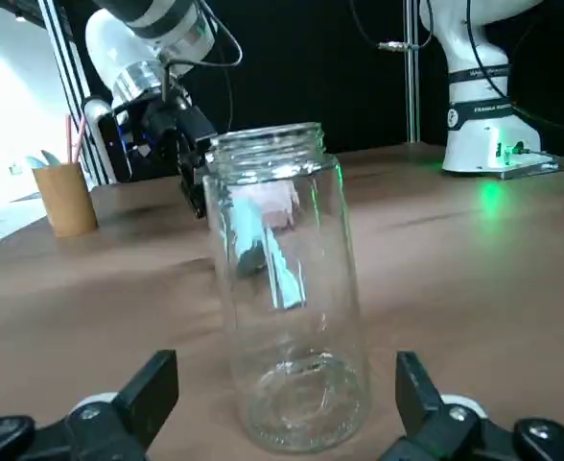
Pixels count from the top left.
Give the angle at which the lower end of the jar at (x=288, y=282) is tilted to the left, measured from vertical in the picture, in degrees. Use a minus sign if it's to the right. -8
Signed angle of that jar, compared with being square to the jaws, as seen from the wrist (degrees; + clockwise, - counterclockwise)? -6
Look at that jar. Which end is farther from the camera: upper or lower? the lower end
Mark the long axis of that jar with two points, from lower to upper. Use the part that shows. (x=312, y=452) and (x=266, y=127)
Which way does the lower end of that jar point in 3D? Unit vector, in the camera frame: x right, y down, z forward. x=0.13, y=0.96, z=0.24
